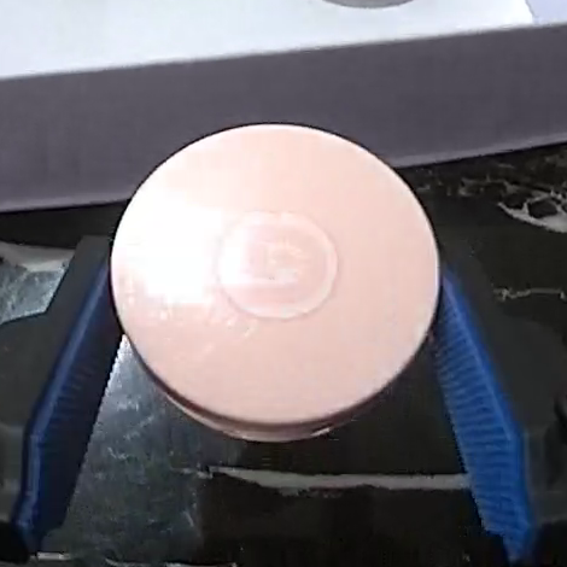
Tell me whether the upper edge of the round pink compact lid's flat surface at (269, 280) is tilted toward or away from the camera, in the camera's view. away from the camera
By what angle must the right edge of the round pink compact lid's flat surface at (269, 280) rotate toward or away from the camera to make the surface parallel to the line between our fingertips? turn it 2° toward the camera
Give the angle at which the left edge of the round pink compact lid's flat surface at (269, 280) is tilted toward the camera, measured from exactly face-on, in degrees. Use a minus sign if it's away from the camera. 2
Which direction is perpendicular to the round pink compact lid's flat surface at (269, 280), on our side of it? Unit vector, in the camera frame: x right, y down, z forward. [0.06, -0.32, -0.94]
